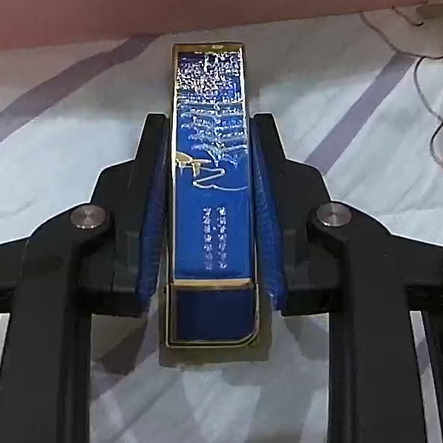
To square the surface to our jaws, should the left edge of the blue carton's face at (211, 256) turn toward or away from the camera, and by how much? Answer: 0°
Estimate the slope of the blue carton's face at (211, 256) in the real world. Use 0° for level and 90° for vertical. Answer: 9°
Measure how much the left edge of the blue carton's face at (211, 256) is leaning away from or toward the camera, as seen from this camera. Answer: 1° toward
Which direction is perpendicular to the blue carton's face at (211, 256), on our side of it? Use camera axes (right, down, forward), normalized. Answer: [0.05, -0.06, -1.00]
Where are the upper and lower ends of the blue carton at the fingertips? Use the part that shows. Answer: (205, 43) and (215, 346)
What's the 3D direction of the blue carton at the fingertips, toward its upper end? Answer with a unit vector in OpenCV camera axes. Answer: [-0.04, -0.99, 0.12]
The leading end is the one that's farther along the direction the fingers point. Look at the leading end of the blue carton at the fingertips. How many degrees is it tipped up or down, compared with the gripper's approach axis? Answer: 41° up
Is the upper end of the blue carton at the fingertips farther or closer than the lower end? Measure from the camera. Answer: Farther
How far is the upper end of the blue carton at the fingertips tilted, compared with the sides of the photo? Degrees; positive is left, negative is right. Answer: 2
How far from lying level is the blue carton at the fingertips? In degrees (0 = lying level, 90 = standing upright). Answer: 3°
